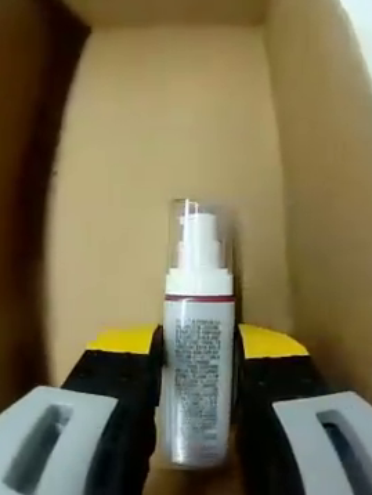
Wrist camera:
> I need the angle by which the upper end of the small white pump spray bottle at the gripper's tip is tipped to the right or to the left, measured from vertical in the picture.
2 degrees to the right
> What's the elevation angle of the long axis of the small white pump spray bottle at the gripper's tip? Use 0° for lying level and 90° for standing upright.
9 degrees
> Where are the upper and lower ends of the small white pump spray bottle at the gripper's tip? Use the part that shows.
<203, 201> and <194, 468>
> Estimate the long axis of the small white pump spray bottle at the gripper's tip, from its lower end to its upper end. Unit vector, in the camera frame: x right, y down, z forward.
x=0.04, y=-0.97, z=0.22
